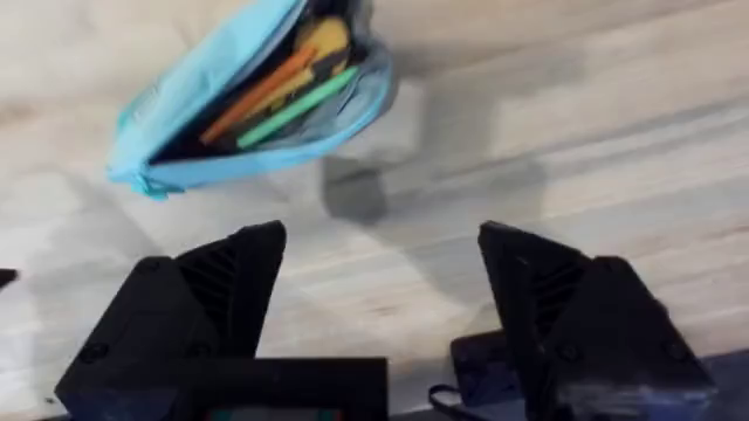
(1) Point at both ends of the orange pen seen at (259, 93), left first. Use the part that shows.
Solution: (202, 141) and (315, 47)
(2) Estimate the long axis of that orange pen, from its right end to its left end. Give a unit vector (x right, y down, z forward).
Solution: (-0.79, 0.59, 0.16)
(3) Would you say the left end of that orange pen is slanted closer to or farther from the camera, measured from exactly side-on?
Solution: Farther
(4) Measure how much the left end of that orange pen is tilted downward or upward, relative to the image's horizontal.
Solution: 40 degrees down
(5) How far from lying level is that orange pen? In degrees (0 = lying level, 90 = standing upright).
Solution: 2 degrees
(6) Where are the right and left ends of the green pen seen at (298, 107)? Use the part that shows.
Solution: (359, 69) and (237, 146)
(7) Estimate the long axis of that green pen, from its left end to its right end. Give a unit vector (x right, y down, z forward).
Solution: (0.85, -0.52, -0.07)
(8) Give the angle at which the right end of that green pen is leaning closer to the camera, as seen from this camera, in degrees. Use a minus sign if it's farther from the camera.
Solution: 5
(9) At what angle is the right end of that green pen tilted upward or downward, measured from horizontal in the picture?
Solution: 32 degrees up
